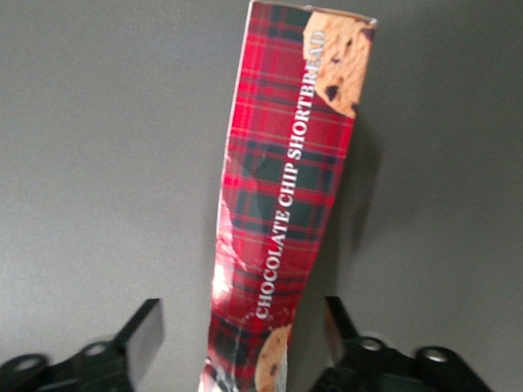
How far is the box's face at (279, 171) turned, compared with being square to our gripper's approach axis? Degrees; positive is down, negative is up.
-3
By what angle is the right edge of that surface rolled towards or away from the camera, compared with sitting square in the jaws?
Towards by 1°.
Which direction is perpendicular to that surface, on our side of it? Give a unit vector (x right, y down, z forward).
x=-0.02, y=0.09, z=-1.00
